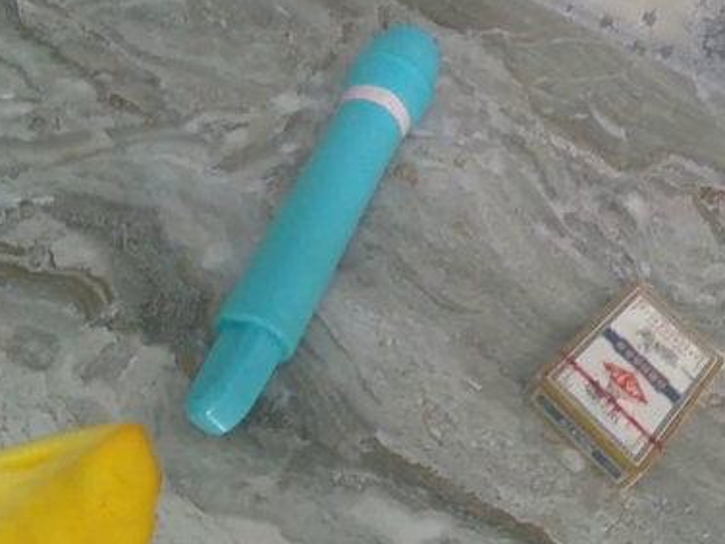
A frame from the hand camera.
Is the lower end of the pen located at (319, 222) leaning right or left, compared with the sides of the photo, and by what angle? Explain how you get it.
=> Ends: lower (205, 431); upper (424, 31)
Result: 29 degrees left.
